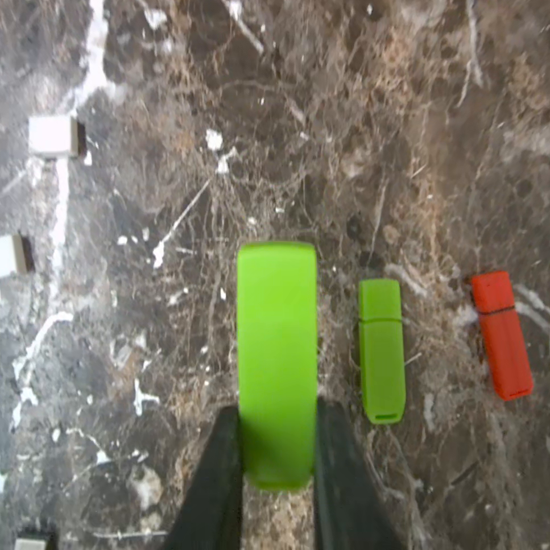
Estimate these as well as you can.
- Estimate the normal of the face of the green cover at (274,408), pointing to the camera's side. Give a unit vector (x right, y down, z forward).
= x=-0.07, y=0.27, z=-0.96
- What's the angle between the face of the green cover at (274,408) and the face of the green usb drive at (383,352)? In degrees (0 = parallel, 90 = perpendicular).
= 16°
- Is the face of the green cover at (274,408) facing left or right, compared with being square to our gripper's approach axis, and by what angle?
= 3° left
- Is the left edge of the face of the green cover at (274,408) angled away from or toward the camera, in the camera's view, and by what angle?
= 5° away
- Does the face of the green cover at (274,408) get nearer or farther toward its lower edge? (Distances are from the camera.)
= farther
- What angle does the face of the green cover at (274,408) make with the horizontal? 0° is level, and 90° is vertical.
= 16°
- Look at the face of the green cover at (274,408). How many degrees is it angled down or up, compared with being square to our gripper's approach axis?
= 20° up
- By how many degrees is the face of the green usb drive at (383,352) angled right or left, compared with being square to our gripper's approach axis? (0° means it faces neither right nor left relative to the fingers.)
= 6° right
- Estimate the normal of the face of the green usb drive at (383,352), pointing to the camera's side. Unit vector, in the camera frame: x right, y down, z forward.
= x=0.06, y=0.02, z=-1.00
